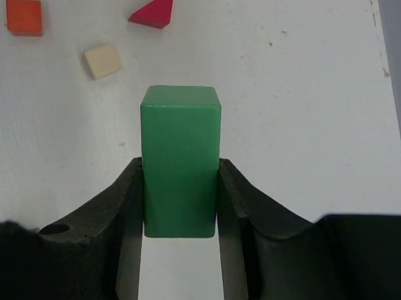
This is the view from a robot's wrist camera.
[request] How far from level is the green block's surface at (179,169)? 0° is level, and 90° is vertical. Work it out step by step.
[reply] Normal (right, down, forward): (0.08, 0.40, -0.91)
Up: (0.37, 0.13, -0.92)
Result: 23°
